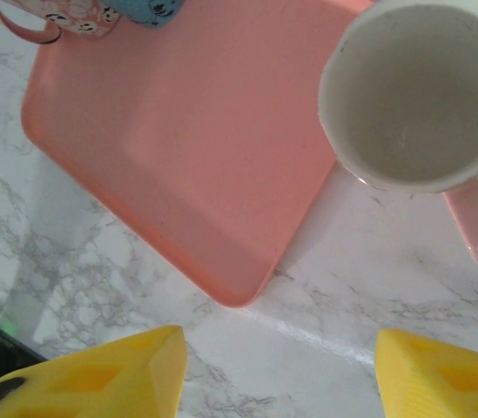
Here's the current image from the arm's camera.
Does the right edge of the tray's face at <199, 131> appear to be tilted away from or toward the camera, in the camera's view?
toward
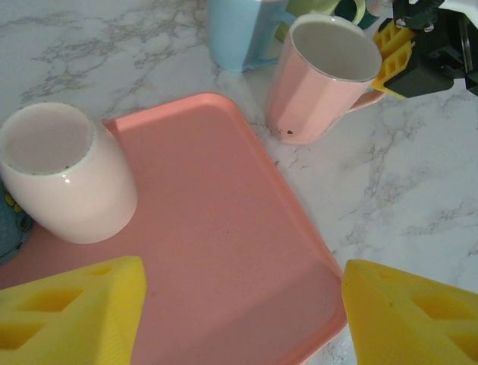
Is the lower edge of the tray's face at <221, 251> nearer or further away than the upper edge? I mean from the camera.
nearer
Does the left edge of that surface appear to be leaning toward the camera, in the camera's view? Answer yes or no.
yes
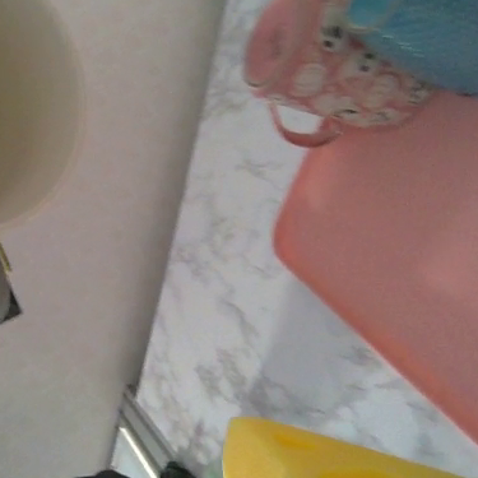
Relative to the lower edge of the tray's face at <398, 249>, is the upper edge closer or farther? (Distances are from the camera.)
farther
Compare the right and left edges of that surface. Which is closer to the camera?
right
